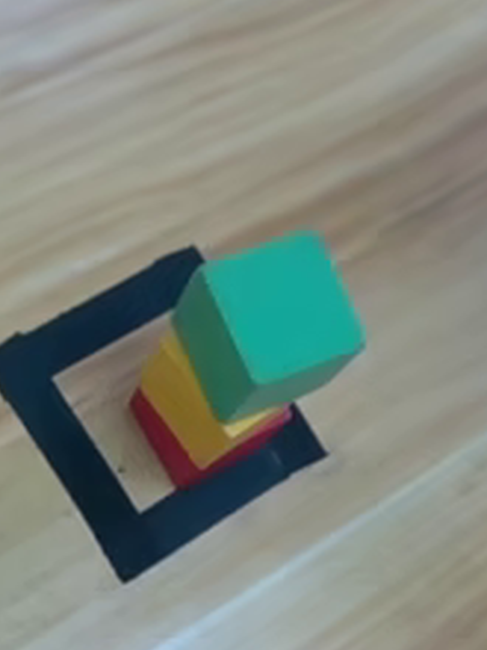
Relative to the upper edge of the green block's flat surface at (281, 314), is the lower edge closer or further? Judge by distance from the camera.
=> Closer
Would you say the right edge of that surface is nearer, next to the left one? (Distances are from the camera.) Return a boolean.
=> False
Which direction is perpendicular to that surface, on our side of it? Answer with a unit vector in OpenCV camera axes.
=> [0.30, -0.35, -0.89]
